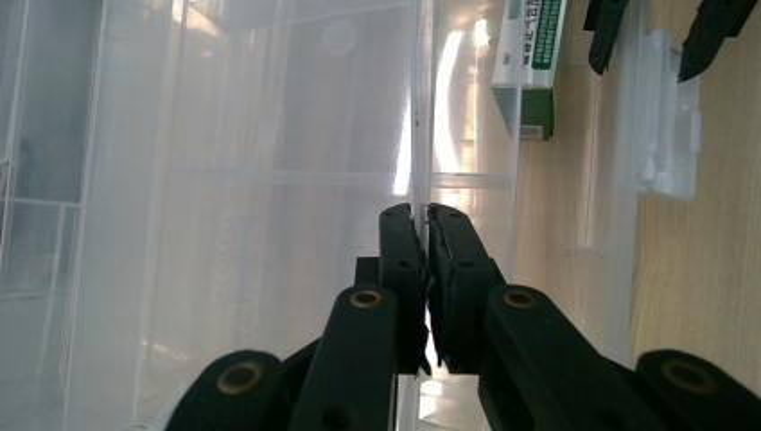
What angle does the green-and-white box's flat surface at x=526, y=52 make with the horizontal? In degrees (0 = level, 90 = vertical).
1 degree
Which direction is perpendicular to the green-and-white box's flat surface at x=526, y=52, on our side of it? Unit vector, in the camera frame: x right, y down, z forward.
(-0.35, -0.06, -0.94)
